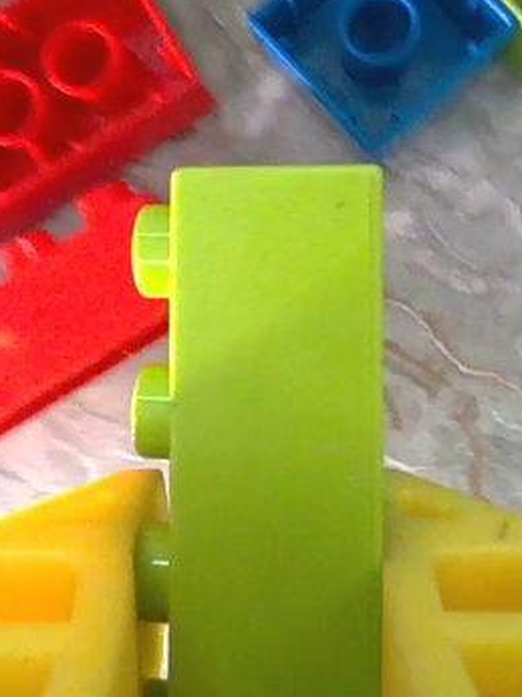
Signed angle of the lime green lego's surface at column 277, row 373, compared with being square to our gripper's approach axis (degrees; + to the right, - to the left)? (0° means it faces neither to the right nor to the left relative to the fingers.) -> -1
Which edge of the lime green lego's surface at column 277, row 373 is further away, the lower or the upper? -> The lower edge.
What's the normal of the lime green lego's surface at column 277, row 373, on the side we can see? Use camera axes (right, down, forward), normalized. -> [-0.01, 0.16, -0.99]
